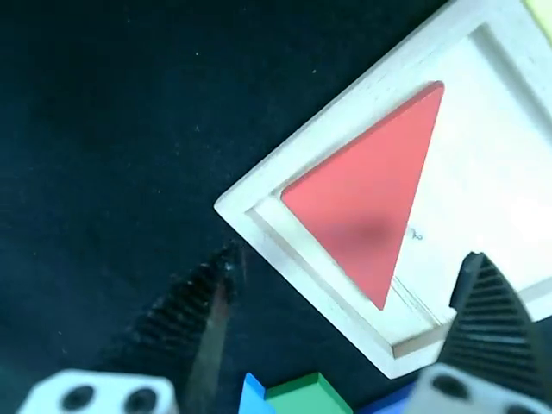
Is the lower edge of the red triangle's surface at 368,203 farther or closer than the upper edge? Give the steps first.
Normal (right, down, forward): (-0.10, 0.49, -0.87)
Result: Farther
